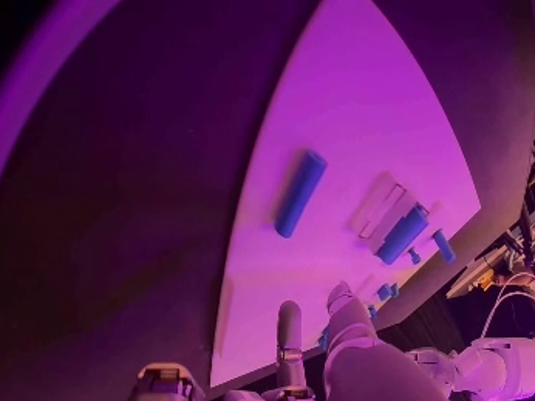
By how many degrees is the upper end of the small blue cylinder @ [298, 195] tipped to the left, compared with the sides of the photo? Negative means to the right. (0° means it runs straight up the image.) -26
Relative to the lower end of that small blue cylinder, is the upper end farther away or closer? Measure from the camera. Closer
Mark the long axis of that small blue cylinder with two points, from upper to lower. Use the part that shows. [319, 155] and [280, 235]
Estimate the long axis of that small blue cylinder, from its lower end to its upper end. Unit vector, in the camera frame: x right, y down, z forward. [0.37, -0.81, -0.46]
